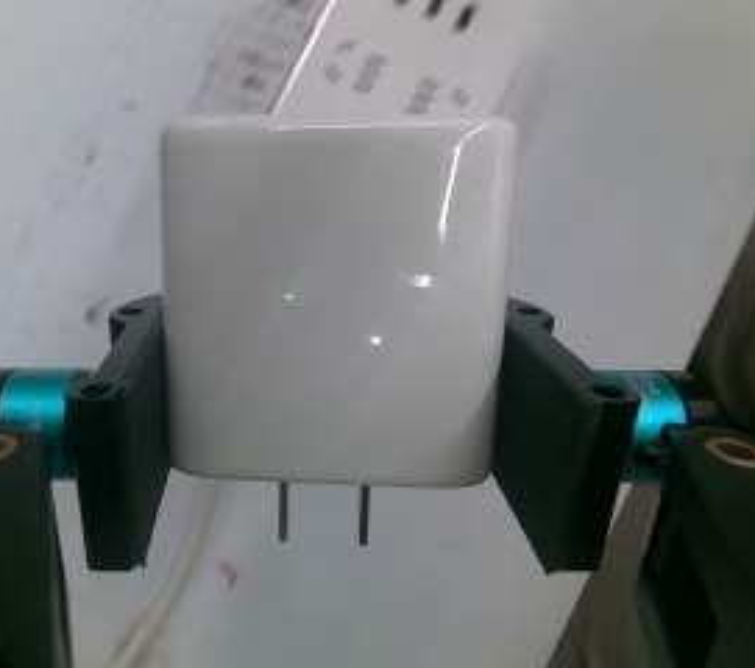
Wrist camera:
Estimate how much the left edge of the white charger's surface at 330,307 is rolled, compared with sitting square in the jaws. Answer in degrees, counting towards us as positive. -5
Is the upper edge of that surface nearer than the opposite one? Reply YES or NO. YES
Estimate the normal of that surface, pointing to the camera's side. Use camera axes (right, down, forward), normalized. (0.09, 0.19, -0.98)
